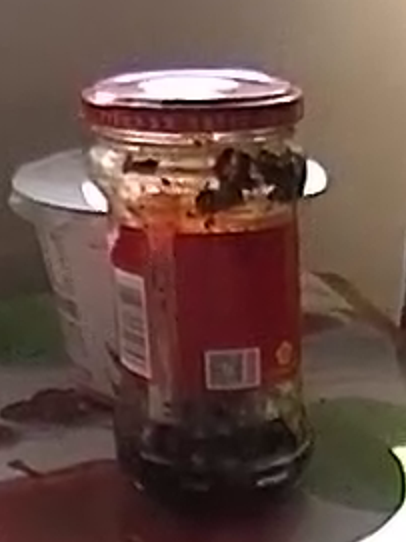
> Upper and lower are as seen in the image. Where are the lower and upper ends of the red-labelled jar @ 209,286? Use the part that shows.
215,506 and 194,68
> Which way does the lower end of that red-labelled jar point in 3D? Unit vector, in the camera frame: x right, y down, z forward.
[0.02, 0.96, 0.29]
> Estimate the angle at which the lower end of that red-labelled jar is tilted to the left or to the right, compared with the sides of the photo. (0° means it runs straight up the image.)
3° right
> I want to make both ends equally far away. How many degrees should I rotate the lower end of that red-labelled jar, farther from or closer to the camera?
turn it 18° closer to the camera
